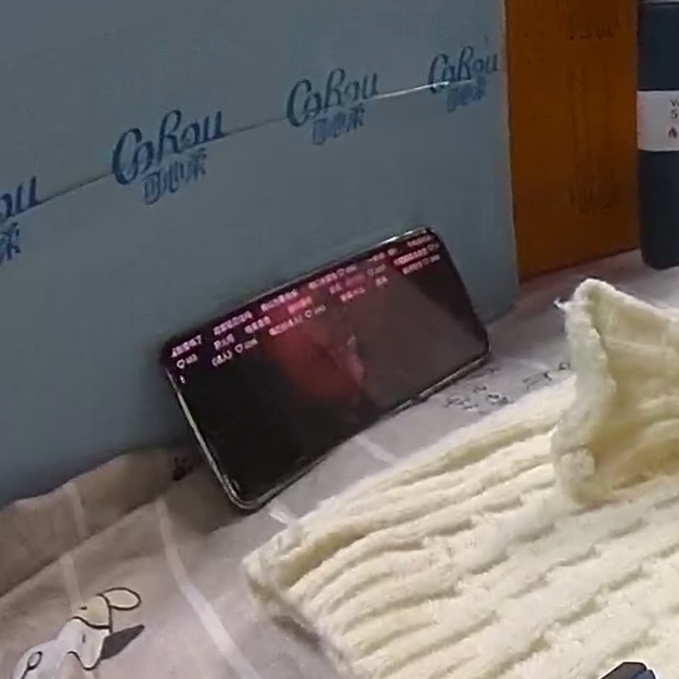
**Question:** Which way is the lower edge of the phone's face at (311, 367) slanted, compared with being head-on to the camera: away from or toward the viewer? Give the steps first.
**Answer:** Normal (right, down, forward): x=0.40, y=-0.38, z=-0.83
Result: toward

